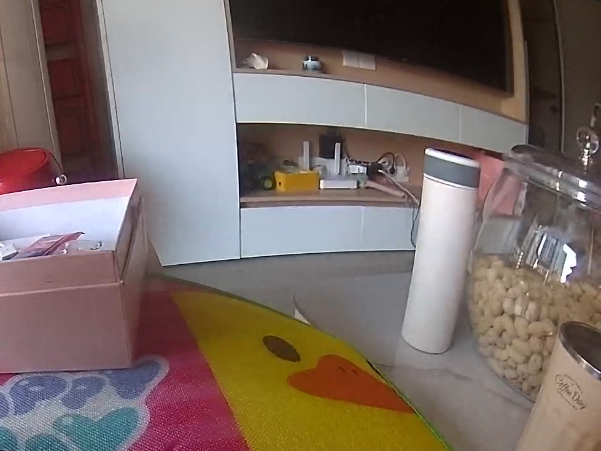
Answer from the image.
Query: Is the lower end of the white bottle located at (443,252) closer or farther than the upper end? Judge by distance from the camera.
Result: Farther.
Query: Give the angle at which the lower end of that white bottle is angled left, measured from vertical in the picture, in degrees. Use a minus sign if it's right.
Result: 9
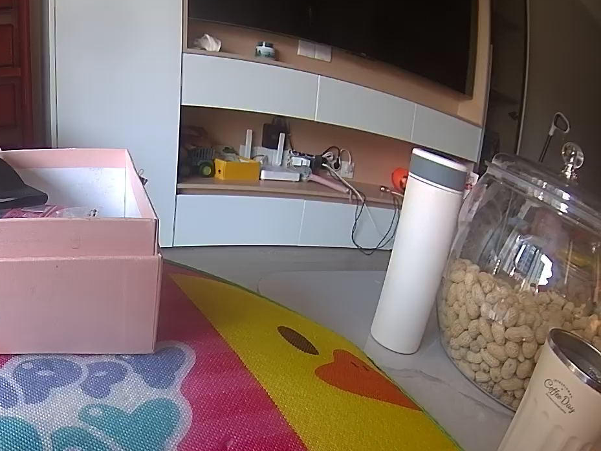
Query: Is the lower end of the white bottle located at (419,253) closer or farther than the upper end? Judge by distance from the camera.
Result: Farther.
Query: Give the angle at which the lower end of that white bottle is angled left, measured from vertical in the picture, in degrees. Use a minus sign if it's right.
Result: 15
